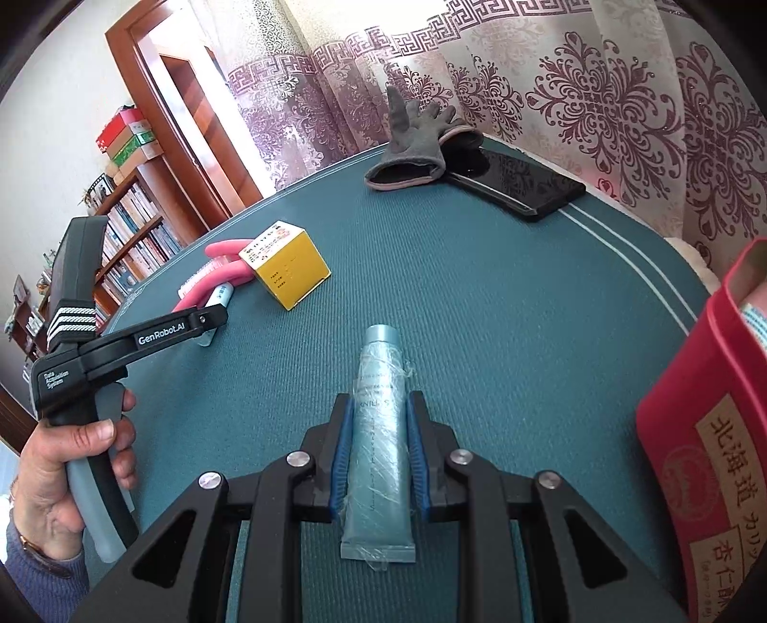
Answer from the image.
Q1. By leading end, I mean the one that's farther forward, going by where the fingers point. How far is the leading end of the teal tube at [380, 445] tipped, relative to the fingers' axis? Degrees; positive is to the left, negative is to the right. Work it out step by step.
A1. Ends: upper [382, 325]; lower [379, 562]
Axis, lower to upper (right, down, forward): x=0.00, y=-0.69, z=0.72
Fingers: x=-0.02, y=-0.20, z=0.98
Result: -1

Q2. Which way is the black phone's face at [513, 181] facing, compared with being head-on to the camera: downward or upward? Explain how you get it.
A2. Normal (right, down, forward): x=-0.34, y=-0.63, z=-0.70
Result: upward

